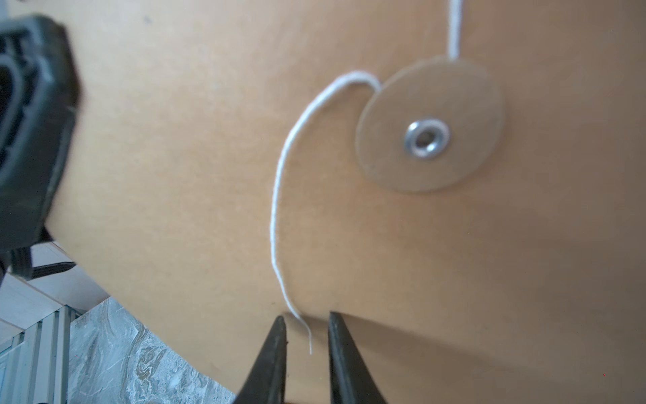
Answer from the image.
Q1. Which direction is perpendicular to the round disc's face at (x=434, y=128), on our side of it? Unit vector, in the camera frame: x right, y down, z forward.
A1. (-0.15, 0.52, -0.84)

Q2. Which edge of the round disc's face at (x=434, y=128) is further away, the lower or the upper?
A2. lower

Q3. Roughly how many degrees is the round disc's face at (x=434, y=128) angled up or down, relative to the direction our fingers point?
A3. down by 5 degrees

